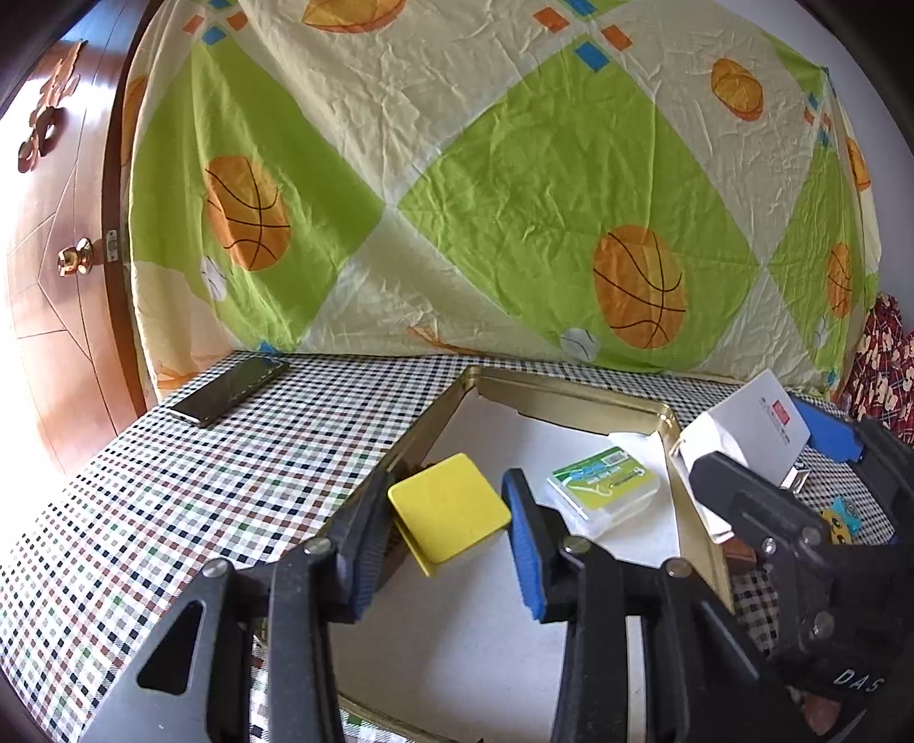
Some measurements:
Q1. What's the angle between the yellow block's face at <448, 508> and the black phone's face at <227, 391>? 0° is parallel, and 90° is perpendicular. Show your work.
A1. Normal (right, down, forward): x=0.02, y=-0.71, z=-0.70
Other normal: x=0.05, y=-0.90, z=-0.42
Result: 20 degrees

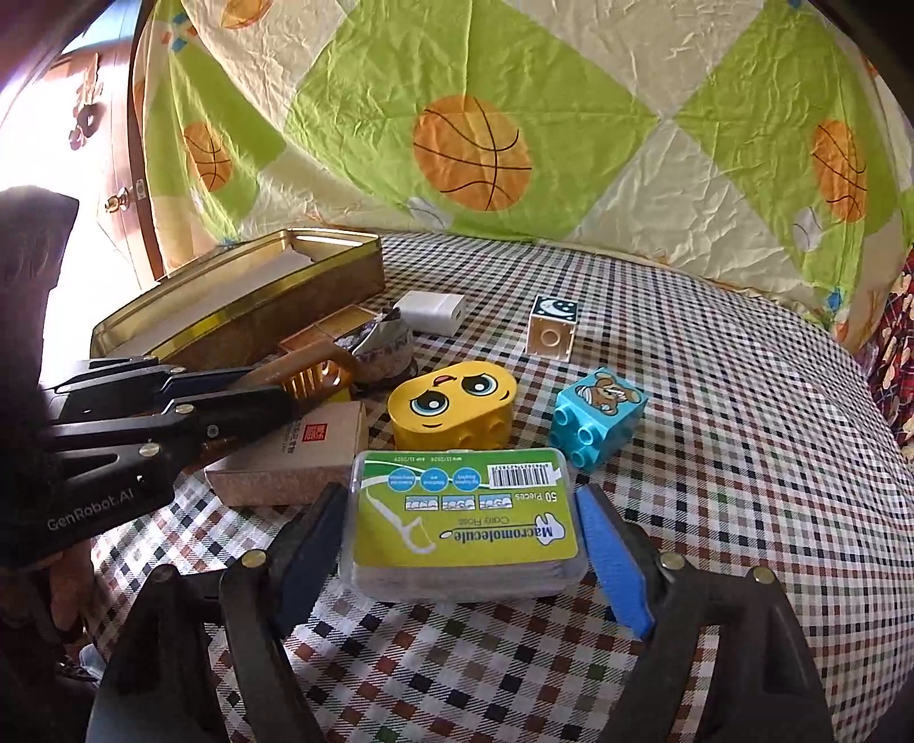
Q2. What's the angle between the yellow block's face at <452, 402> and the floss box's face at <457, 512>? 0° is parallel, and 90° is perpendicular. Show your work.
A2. Normal (right, down, forward): x=-0.01, y=-0.80, z=-0.60
Other normal: x=0.02, y=-0.75, z=-0.66
Result: 4 degrees

